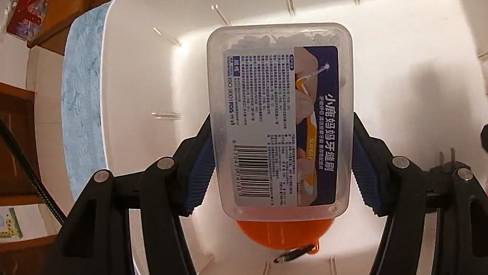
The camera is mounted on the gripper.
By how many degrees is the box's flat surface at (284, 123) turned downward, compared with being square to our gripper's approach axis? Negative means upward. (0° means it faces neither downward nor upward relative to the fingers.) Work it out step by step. Normal (right, down, forward): [-0.17, 0.32, -0.93]
Fingers: [0.13, -0.57, 0.81]
Result: -16
